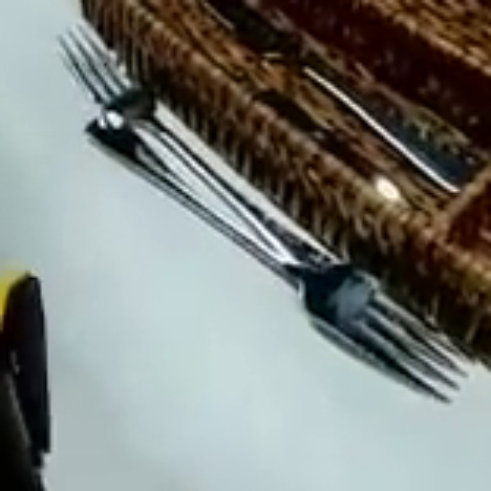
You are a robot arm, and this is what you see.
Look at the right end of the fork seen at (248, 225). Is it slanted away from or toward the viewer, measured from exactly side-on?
Toward
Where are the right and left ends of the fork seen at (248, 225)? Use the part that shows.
(459, 384) and (56, 44)
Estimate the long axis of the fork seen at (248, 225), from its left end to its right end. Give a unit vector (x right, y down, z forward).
x=0.67, y=0.58, z=-0.47
